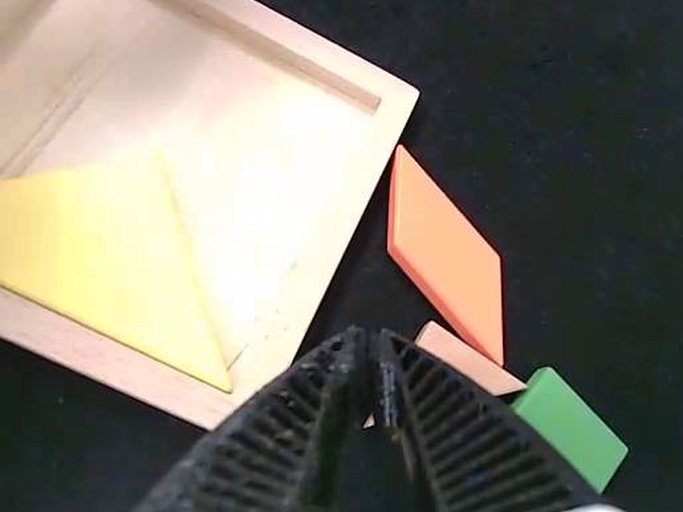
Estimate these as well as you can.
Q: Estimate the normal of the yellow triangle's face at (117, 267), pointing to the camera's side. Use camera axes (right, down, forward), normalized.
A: [0.17, -0.33, -0.93]
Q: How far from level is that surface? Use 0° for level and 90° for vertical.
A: 1 degree
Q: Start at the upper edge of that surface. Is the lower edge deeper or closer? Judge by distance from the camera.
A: Closer
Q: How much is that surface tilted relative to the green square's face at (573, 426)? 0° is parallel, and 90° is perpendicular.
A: 1 degree
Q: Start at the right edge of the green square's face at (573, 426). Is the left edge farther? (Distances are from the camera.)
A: No
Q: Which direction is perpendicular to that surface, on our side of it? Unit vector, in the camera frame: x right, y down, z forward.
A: [0.17, -0.32, -0.93]
